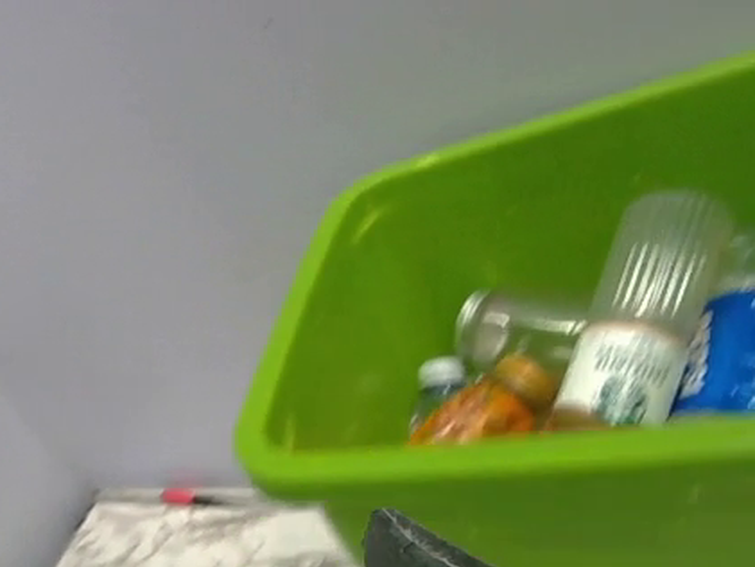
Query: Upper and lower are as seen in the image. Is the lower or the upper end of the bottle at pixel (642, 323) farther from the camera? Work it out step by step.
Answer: Ends: upper (687, 191); lower (600, 442)
Axis, lower to upper (right, down, forward): [0.33, -0.83, 0.45]
Result: The upper end.
